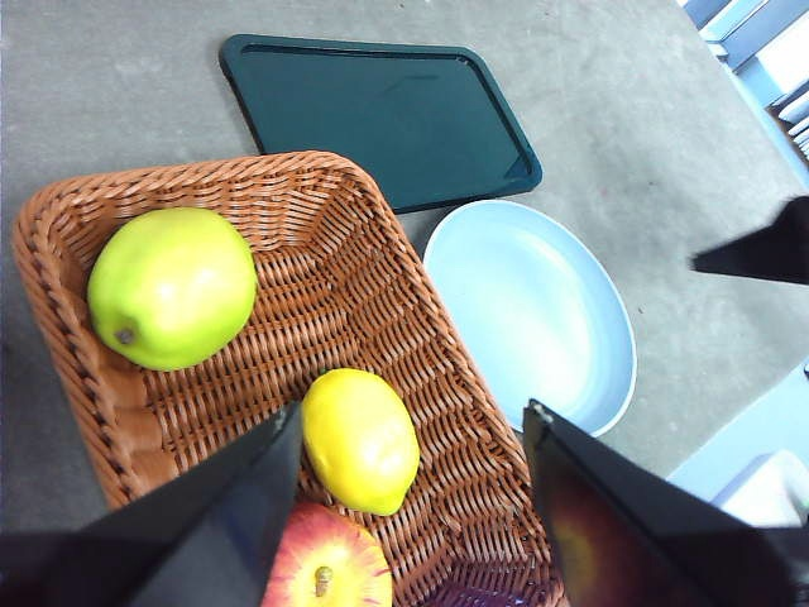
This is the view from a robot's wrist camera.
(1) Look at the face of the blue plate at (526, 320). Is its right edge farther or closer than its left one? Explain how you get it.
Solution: Normal (right, down, forward): [0.45, -0.40, -0.80]
Result: Farther.
